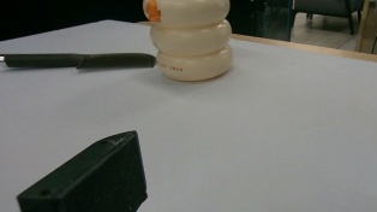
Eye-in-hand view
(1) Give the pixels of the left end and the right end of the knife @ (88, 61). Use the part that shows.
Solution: (1, 60) and (155, 60)
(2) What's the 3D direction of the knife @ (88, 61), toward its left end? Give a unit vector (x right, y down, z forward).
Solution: [-0.98, 0.03, 0.17]
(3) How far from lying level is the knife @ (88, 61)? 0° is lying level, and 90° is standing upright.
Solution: 3°
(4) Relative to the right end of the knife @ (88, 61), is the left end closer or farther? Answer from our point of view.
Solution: farther
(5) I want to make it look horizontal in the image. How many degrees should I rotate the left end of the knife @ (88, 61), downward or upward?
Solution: 0°
